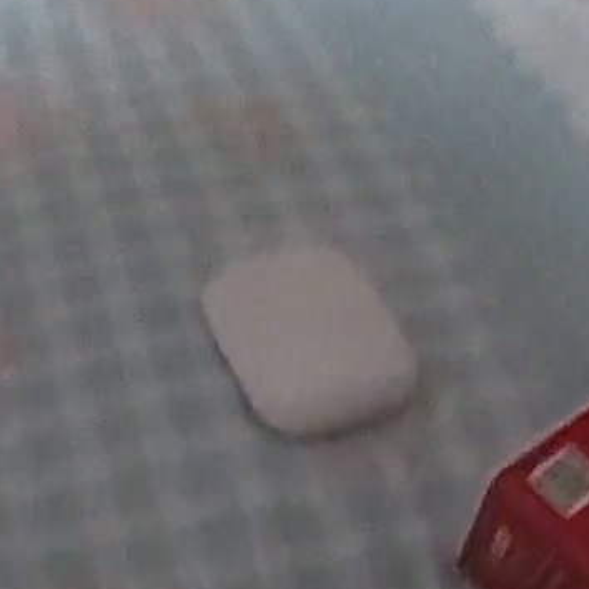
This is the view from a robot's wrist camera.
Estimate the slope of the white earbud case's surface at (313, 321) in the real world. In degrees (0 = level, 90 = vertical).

7°.

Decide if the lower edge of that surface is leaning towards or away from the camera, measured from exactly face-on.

Towards.

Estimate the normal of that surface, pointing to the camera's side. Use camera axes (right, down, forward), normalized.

x=-0.01, y=-0.79, z=-0.62

